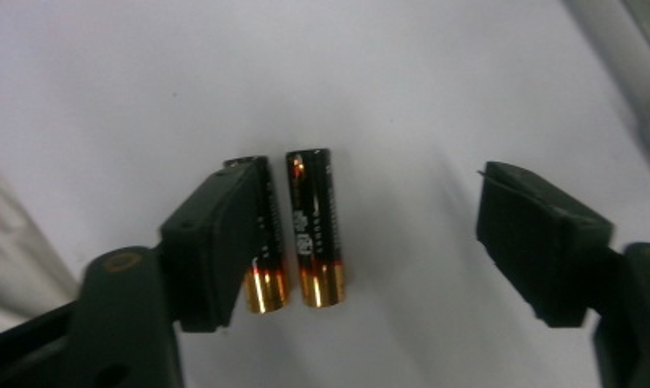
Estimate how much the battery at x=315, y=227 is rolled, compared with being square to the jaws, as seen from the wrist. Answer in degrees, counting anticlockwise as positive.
7
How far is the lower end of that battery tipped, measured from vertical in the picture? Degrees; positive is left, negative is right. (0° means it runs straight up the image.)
-7
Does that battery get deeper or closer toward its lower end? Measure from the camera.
Deeper.
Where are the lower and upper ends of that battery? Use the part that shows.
x=325, y=306 and x=306, y=150
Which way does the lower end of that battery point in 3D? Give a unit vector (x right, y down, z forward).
x=0.12, y=0.99, z=0.10
